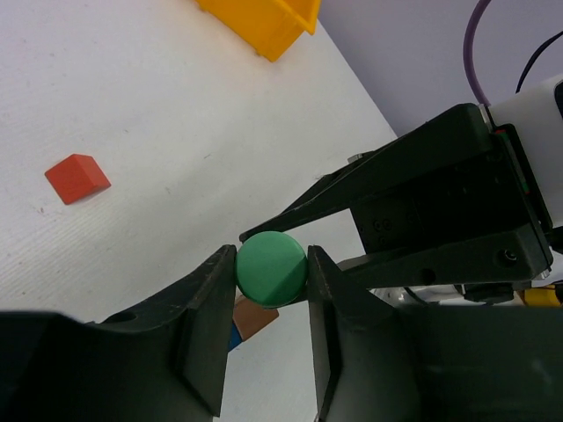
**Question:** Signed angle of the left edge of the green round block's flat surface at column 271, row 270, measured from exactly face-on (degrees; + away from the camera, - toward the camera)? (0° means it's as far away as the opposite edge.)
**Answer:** 2

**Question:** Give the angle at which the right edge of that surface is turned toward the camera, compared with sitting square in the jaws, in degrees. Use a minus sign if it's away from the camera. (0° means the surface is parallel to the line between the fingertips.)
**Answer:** 0

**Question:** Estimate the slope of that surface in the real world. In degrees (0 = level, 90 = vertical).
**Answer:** 38 degrees

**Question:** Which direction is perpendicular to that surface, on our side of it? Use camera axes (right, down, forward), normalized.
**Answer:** x=0.00, y=-0.29, z=-0.96

